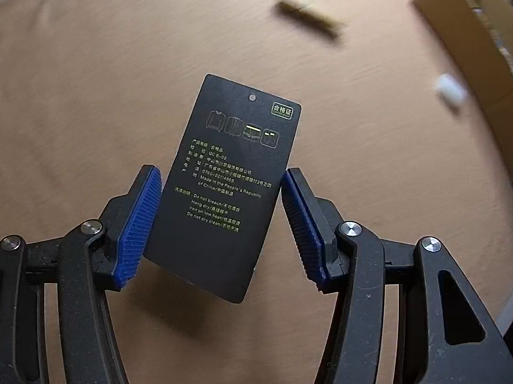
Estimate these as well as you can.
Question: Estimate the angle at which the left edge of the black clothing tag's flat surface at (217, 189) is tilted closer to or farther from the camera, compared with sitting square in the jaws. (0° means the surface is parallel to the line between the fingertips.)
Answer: Farther by 1 deg.

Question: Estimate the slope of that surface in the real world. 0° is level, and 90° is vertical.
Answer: 11 deg.

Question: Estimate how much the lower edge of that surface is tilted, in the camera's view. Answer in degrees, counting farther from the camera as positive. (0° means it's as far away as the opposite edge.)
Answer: 2

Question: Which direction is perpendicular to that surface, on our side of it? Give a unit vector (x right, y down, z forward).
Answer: [0.11, 0.04, -0.99]

